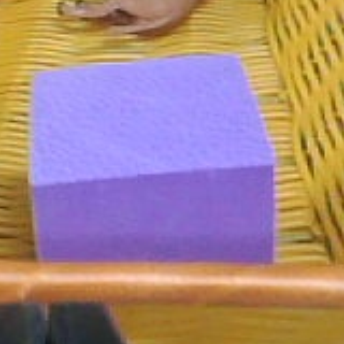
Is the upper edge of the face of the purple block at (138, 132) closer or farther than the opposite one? Farther.
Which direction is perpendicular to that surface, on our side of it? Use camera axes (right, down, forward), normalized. (-0.04, -0.81, -0.58)
